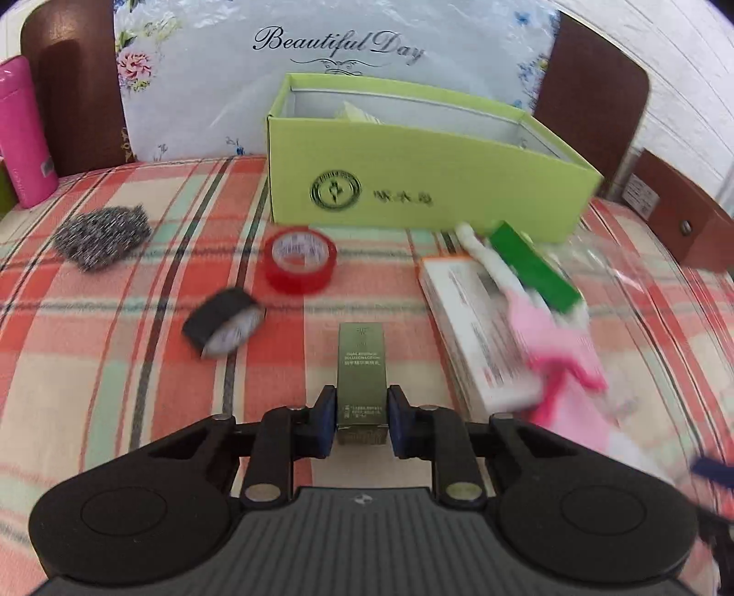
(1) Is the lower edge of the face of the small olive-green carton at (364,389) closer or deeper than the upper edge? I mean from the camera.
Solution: Closer.
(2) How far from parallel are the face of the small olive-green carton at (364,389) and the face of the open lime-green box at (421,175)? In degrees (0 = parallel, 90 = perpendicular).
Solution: 78 degrees.
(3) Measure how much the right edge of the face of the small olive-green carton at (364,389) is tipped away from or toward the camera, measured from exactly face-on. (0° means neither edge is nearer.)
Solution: Away by 4 degrees.
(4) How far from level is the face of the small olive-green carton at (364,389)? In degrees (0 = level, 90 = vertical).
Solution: 12 degrees.
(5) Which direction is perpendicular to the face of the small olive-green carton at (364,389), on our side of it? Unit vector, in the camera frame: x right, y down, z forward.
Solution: x=0.06, y=-0.79, z=-0.61
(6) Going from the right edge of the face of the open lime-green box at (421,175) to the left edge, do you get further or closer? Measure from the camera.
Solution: Closer.
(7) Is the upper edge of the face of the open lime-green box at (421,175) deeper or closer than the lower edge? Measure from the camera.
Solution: Closer.
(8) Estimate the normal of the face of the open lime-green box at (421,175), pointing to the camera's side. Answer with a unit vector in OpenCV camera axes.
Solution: x=0.11, y=0.77, z=-0.63
